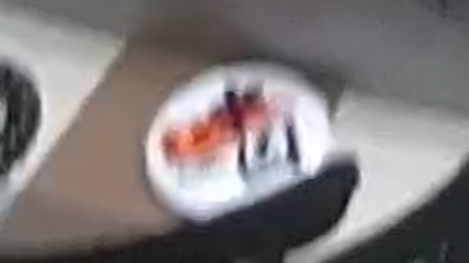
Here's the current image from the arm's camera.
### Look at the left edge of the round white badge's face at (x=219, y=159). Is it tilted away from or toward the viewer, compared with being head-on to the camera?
away

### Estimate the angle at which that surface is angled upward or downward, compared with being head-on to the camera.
up by 35 deg

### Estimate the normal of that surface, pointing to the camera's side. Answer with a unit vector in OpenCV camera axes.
[-0.23, -0.57, -0.79]

